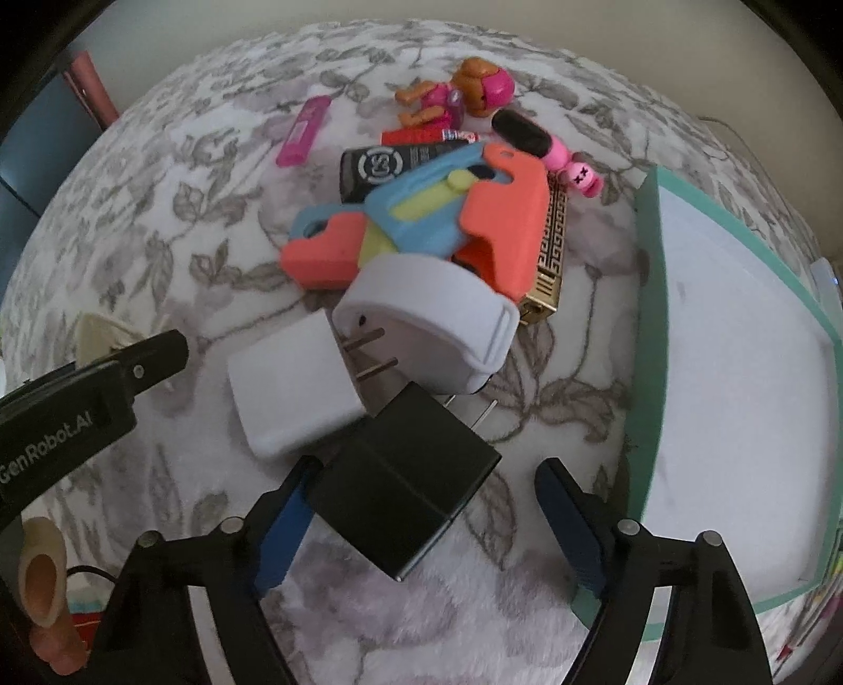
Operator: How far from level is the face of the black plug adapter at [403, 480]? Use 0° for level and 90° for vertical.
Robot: 7°
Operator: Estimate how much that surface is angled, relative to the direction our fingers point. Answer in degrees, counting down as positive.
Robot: -34
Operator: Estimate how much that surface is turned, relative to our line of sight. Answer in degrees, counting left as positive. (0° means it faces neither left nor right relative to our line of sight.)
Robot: 0
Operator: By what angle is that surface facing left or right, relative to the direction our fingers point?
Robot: 5° right
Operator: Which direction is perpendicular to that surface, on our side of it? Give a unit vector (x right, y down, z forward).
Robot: x=0.05, y=-0.41, z=-0.91
